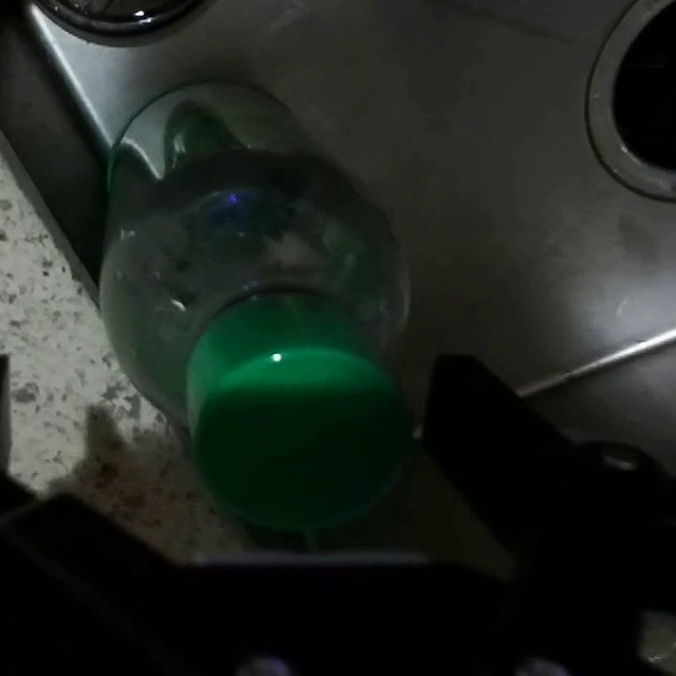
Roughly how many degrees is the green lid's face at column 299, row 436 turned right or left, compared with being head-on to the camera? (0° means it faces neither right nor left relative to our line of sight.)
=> 10 degrees right
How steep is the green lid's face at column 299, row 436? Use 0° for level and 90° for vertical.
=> 3 degrees
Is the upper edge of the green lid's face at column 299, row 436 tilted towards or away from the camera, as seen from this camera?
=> Towards
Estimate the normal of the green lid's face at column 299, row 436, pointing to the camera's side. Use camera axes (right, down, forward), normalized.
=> (0.20, 0.39, -0.90)
